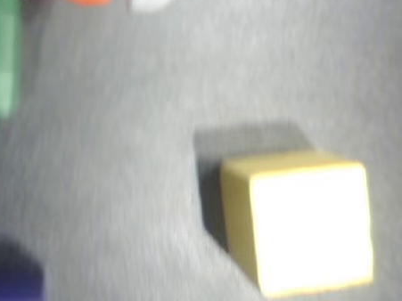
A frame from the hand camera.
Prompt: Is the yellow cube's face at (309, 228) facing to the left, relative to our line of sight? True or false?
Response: false

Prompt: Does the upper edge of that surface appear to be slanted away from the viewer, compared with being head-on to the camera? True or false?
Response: false

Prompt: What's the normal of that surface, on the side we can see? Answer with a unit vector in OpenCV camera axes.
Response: x=0.19, y=0.09, z=-0.98

